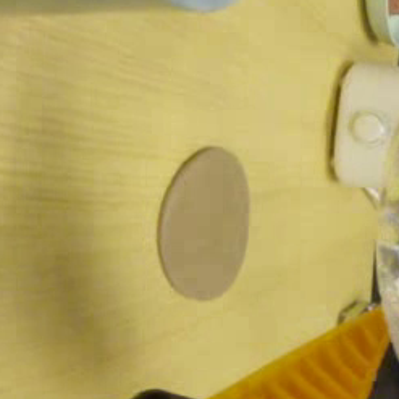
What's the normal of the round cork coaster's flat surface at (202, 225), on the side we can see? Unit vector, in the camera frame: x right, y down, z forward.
(0.83, 0.15, -0.53)
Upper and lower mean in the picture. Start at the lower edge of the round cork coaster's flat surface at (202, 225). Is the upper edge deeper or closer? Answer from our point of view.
closer
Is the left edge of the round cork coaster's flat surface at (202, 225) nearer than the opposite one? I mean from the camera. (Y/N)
Y
